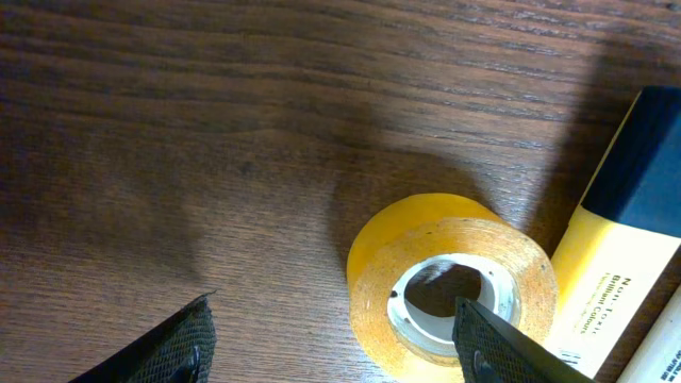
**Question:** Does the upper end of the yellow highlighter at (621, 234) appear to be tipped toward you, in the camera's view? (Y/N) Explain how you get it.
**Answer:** Ends: upper (674, 87); lower (573, 369)
Axis, lower to upper (right, down, forward): x=0.12, y=-0.96, z=-0.26
Result: Y

